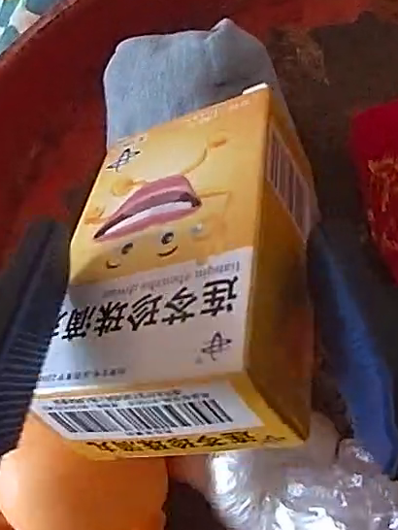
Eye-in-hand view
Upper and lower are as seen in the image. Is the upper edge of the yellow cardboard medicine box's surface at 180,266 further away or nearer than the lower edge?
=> Further away.
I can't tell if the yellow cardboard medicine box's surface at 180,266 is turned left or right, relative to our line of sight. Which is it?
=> Left.
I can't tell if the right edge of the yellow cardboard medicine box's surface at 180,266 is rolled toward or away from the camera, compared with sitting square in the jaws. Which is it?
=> Toward.
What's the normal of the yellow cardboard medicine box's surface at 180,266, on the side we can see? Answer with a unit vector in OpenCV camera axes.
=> [-0.44, -0.54, -0.72]
